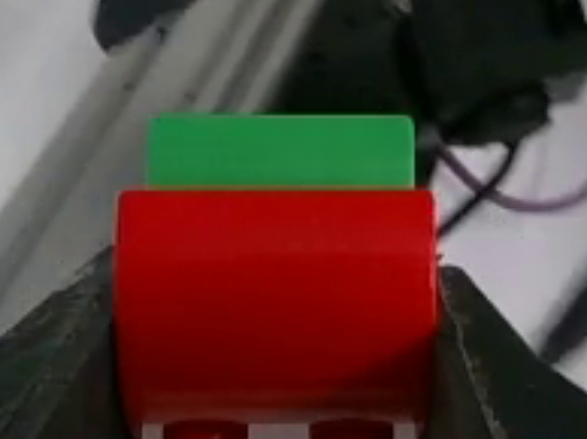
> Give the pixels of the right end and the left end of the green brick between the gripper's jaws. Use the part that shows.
(413, 152) and (146, 153)
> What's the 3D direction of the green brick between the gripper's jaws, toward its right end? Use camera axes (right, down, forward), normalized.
x=1.00, y=-0.01, z=0.01
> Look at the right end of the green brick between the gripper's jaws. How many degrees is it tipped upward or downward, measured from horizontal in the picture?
0 deg
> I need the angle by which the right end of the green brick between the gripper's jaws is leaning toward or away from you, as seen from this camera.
0 deg
